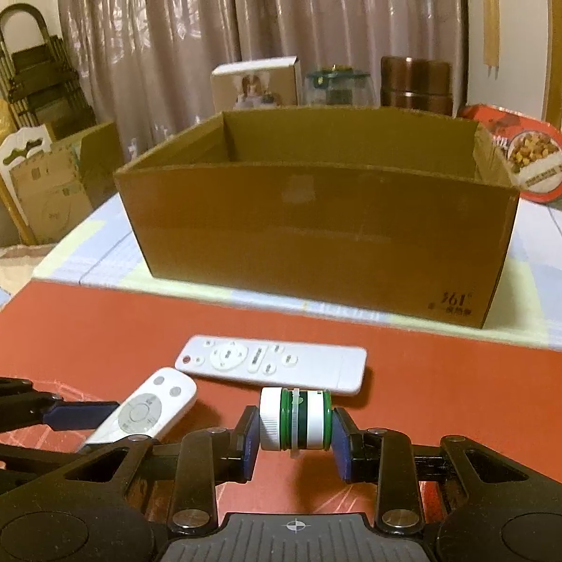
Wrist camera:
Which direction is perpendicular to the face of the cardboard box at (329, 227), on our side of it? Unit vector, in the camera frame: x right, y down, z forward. x=-0.35, y=0.63, z=-0.69
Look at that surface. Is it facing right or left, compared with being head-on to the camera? Left
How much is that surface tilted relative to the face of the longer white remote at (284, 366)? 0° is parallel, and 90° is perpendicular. 87 degrees
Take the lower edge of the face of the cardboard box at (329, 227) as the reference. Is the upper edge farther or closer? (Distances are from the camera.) Closer
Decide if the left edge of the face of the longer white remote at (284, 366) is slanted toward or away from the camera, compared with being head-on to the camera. Away
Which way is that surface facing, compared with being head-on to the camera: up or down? Up
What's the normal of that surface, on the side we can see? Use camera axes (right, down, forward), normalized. x=-0.20, y=-0.80, z=-0.57
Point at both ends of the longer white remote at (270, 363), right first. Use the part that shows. (365, 371) and (176, 352)
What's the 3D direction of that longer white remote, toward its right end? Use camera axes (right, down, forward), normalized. x=0.93, y=0.01, z=-0.36
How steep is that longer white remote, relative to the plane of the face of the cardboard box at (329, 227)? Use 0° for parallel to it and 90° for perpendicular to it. 4 degrees
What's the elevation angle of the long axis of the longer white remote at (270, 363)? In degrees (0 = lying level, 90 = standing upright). 6 degrees
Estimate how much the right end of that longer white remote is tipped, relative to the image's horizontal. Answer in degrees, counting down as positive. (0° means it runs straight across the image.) 6
